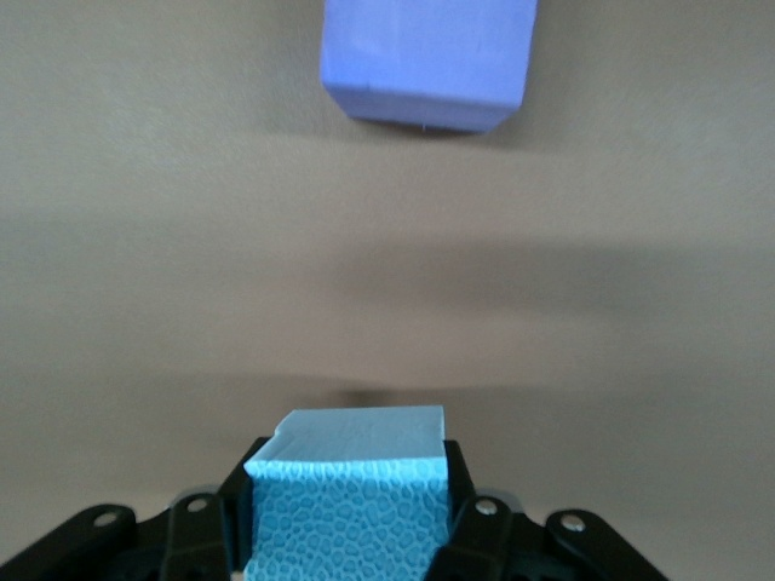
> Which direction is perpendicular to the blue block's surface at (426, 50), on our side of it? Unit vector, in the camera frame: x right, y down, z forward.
[0.01, 0.25, -0.97]
